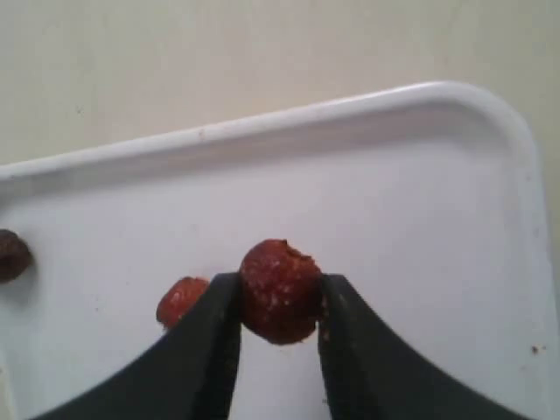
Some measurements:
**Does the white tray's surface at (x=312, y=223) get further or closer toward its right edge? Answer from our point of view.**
closer

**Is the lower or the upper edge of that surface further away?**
the lower edge

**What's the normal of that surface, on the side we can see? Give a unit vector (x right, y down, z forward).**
x=-0.32, y=0.19, z=-0.93

